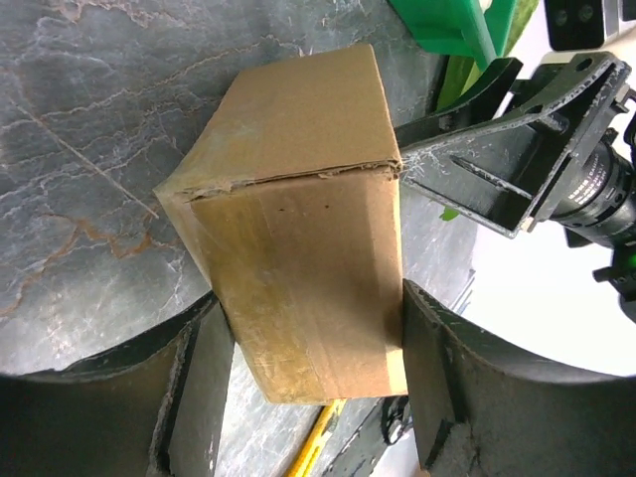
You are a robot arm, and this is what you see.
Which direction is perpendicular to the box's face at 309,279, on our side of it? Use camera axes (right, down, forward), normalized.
x=-0.01, y=0.63, z=-0.78
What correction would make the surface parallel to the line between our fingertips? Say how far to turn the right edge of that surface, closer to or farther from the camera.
0°
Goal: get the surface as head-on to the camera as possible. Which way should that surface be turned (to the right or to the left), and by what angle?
turn it 2° to the right
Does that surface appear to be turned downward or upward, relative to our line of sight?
downward
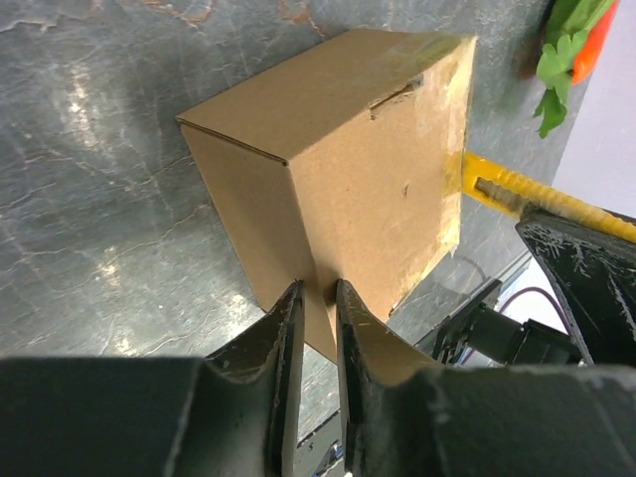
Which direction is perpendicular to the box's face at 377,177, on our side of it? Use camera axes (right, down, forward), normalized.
x=0.71, y=0.37, z=-0.60
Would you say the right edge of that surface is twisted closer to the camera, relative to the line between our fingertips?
no
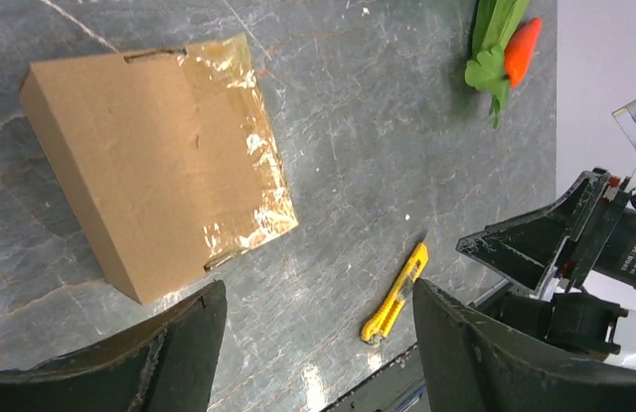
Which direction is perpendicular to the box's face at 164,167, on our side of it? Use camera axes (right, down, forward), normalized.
x=0.65, y=0.03, z=-0.76
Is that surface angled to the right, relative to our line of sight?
yes
